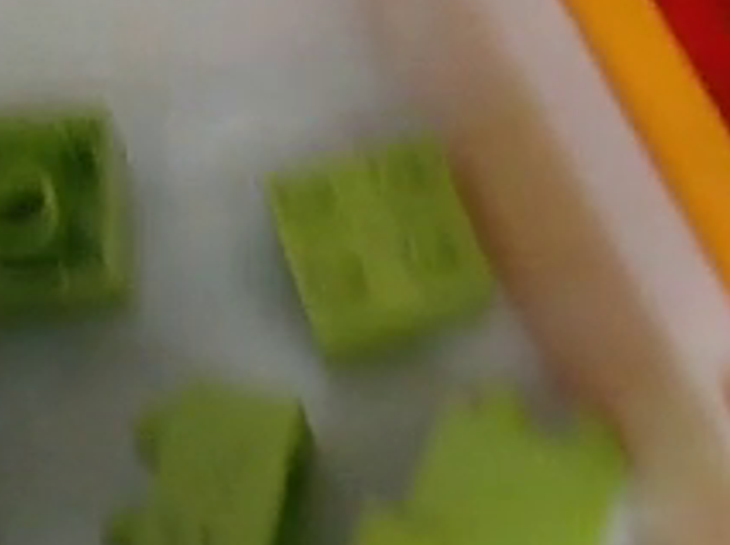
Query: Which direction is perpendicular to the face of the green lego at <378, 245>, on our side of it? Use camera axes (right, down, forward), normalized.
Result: x=-0.02, y=-0.39, z=-0.92
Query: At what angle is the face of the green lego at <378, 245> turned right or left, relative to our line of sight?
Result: 1° left
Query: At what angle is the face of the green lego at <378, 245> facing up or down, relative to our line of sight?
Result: 24° up
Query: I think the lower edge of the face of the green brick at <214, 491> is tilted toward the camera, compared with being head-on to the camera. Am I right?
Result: yes
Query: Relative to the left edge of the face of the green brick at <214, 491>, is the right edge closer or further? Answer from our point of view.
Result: closer
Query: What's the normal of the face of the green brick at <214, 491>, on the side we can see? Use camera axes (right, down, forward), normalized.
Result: x=-0.08, y=-0.33, z=-0.94
